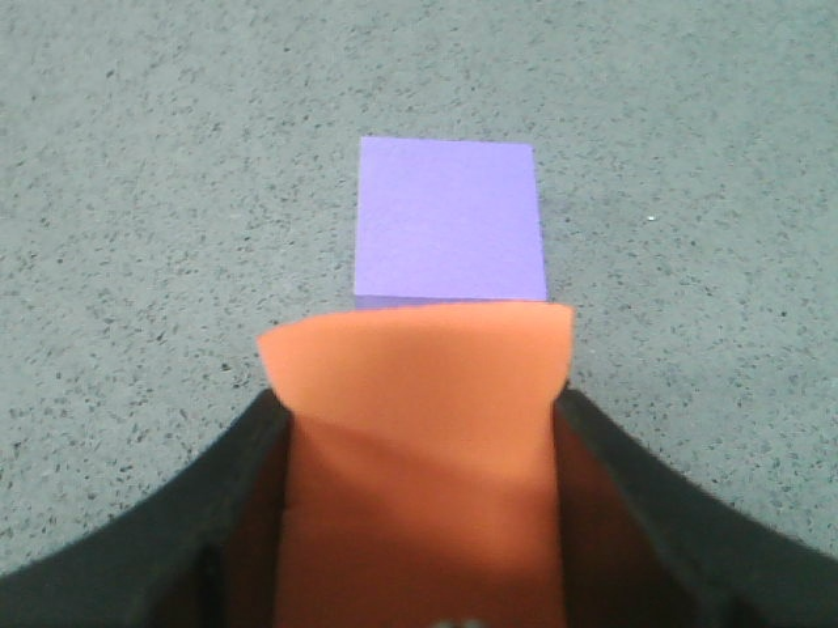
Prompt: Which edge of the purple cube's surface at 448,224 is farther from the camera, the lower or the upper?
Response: The upper edge

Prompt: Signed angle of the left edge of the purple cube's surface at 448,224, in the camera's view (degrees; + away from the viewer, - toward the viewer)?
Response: -7

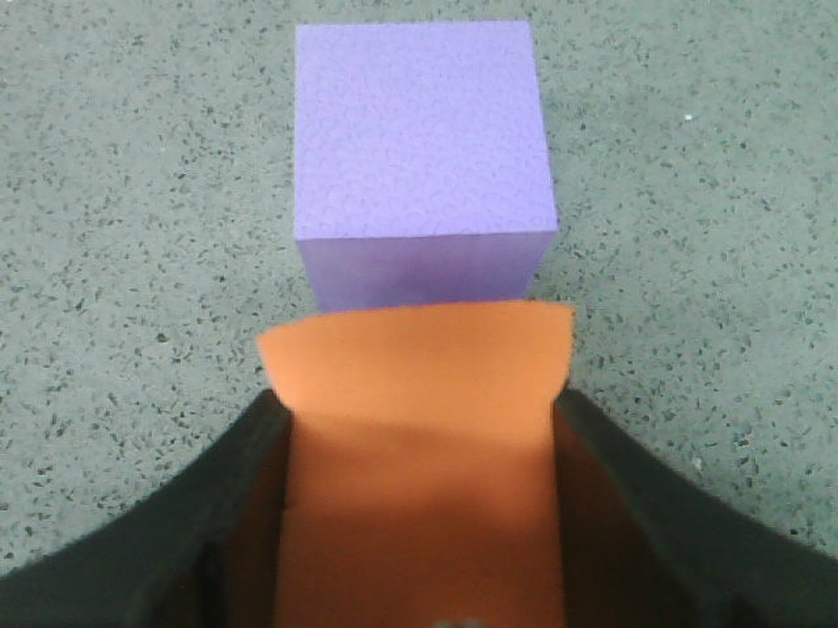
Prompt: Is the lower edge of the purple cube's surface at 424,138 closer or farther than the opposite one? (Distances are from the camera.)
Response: Closer

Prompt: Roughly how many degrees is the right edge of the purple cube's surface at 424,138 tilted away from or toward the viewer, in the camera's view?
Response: 1 deg away from the viewer

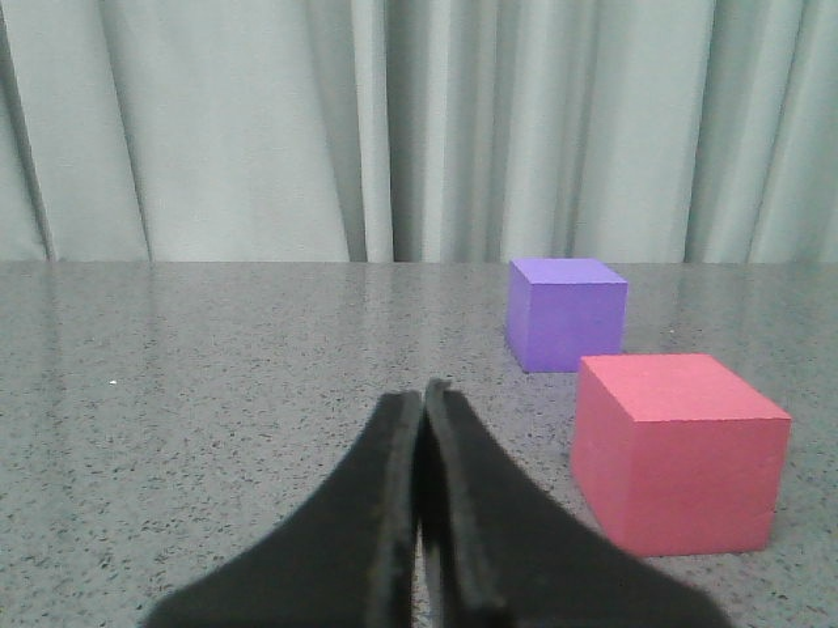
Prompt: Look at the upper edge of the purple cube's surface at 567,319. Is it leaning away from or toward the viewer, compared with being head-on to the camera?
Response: Toward the viewer

